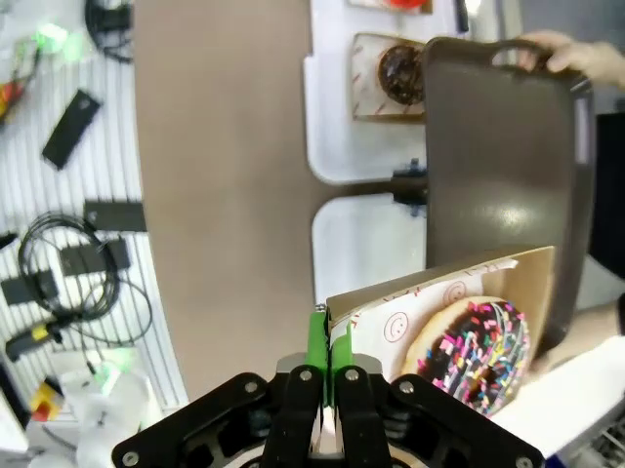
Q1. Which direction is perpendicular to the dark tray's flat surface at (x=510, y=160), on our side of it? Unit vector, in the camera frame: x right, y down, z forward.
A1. x=0.24, y=0.22, z=-0.94

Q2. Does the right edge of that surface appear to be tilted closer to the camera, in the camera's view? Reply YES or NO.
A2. NO

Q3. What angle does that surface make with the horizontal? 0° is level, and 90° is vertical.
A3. 2°.

